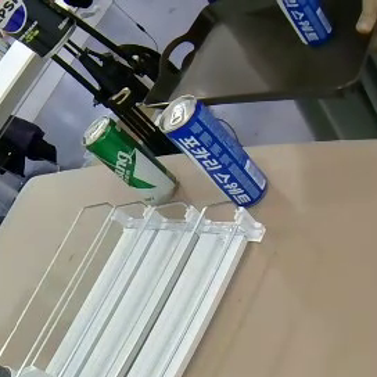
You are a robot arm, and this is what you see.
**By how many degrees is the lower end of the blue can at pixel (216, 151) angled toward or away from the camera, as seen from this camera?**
28° away from the camera

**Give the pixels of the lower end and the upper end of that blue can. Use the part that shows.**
(259, 200) and (170, 103)

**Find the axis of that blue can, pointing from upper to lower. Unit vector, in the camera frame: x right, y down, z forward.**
[0.62, 0.62, 0.48]

